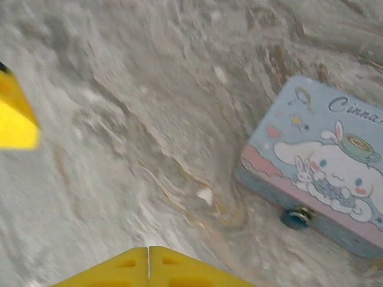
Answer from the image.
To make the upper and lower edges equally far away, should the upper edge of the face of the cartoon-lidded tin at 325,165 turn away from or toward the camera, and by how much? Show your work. Normal (right, down, forward): x=-0.01, y=-0.35, z=-0.94
Result: Turn it toward the camera by 18°
